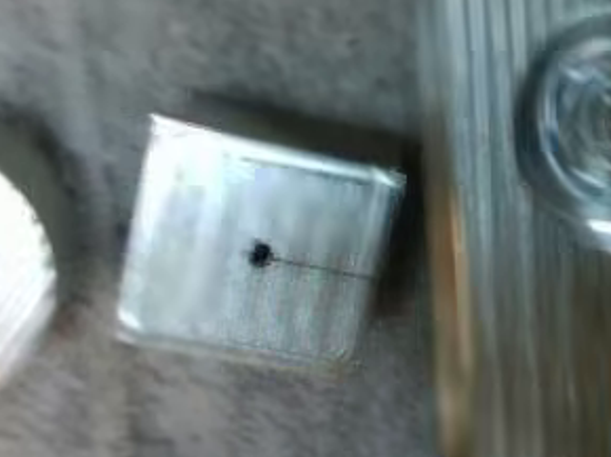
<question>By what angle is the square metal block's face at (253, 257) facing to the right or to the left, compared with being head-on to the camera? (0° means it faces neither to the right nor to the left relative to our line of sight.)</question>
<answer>Left by 5 degrees.</answer>
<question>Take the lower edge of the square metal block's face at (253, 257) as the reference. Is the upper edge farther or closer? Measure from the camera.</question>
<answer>Closer.</answer>
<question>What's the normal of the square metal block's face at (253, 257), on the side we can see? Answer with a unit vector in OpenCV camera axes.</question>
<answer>[-0.05, 0.22, -0.97]</answer>
